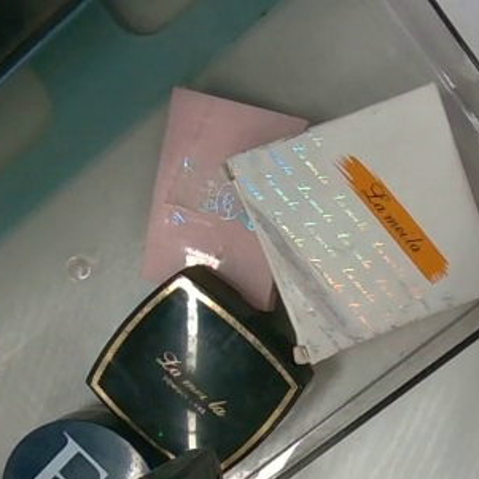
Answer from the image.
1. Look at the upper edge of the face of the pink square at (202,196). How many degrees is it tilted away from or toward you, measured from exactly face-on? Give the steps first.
Normal (right, down, forward): (-0.28, -0.04, -0.96)
Result: 5 degrees away.
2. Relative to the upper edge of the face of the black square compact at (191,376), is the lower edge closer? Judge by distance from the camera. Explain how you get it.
Normal (right, down, forward): (-0.31, 0.11, -0.94)
Result: No.
